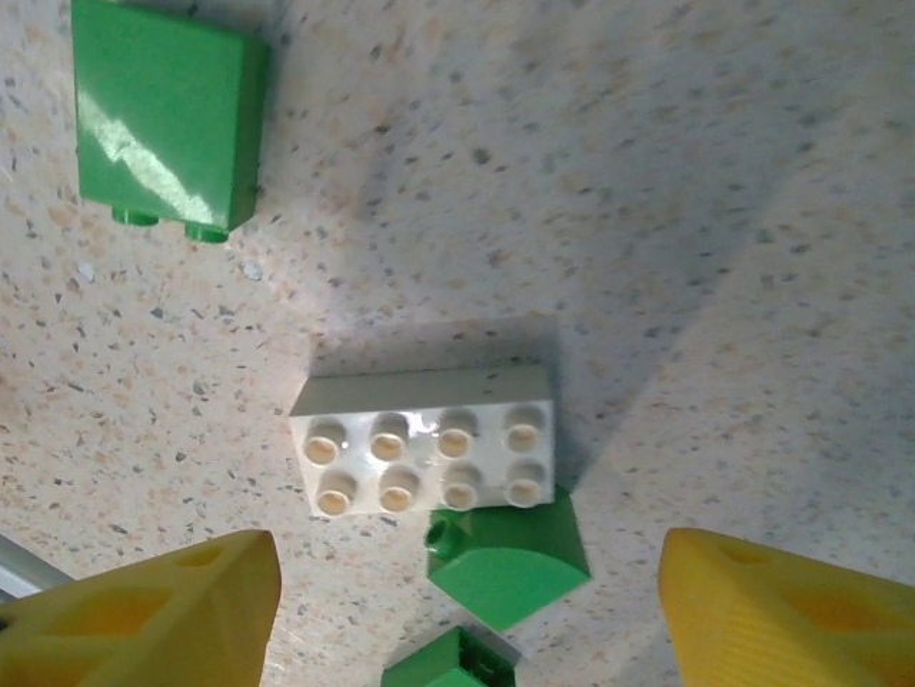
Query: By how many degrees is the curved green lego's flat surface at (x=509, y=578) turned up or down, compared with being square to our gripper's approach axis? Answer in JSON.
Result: {"direction": "up", "degrees": 2}
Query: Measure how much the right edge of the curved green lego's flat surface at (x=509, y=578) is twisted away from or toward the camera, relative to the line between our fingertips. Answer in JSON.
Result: {"direction": "away", "degrees": 1}
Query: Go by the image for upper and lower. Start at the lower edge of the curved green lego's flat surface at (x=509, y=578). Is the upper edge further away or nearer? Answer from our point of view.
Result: nearer
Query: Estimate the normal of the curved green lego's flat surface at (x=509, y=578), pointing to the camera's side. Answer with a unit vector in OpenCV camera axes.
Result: (0.01, 0.40, -0.91)
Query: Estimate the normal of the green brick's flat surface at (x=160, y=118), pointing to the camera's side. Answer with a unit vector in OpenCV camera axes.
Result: (0.01, 0.41, -0.91)
